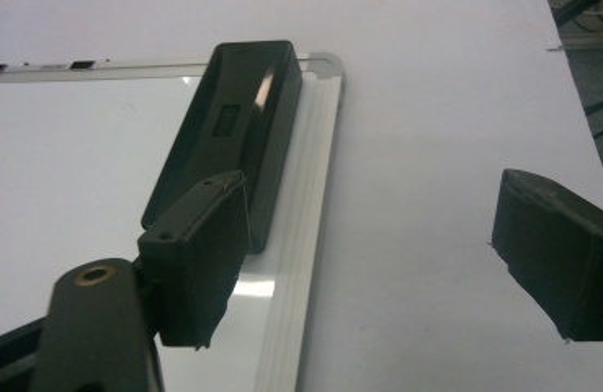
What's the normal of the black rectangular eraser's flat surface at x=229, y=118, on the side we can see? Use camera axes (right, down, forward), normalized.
x=-0.20, y=-0.49, z=-0.85

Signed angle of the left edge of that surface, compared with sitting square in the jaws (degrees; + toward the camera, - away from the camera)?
-6

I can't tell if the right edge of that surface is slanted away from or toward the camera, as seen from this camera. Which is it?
Toward the camera.

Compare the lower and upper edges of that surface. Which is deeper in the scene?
The upper edge.

